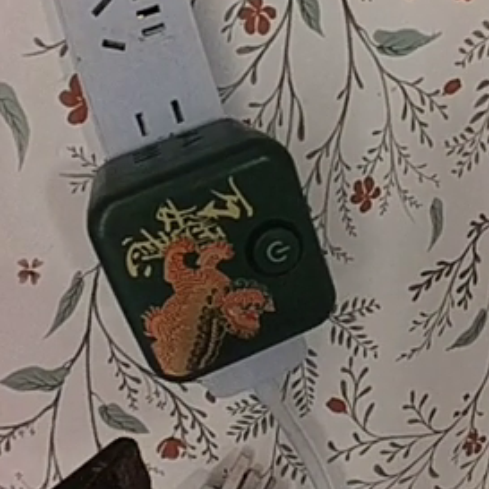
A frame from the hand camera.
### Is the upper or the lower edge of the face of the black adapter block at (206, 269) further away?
Lower.

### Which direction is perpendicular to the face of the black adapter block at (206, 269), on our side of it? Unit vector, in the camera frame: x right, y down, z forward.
[0.22, 0.28, -0.94]

